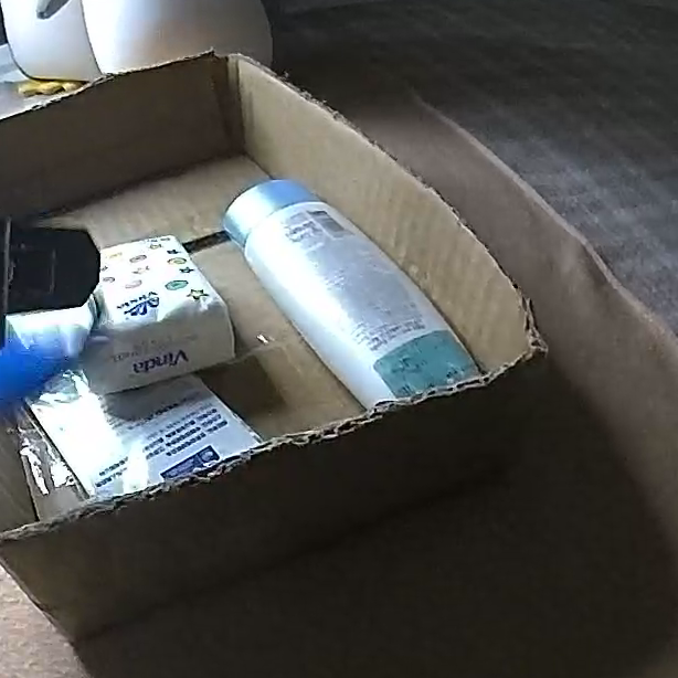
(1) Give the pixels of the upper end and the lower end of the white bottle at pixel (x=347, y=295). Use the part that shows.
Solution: (x=242, y=192) and (x=445, y=406)
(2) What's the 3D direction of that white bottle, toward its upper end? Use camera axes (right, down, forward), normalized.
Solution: x=-0.50, y=-0.59, z=0.64
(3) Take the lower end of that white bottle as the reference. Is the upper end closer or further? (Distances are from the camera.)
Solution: further
